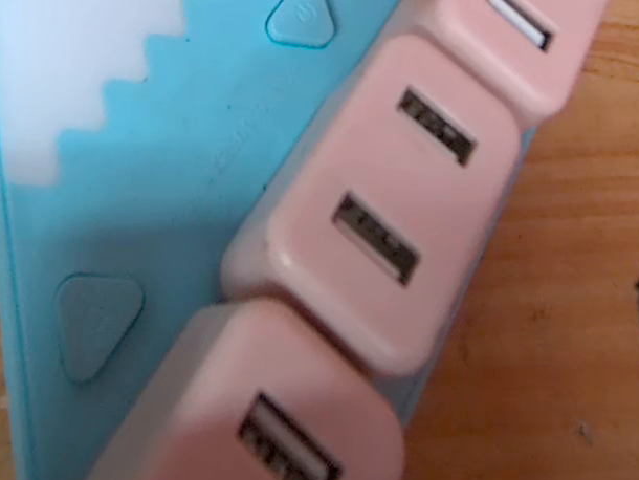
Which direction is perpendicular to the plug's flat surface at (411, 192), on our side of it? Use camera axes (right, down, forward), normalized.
[0.26, -0.18, -0.95]
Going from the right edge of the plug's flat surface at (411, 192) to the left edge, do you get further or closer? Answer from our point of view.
closer
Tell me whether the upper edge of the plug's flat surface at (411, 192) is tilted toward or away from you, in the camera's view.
away from me
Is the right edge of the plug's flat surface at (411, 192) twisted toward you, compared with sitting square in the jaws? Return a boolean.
false
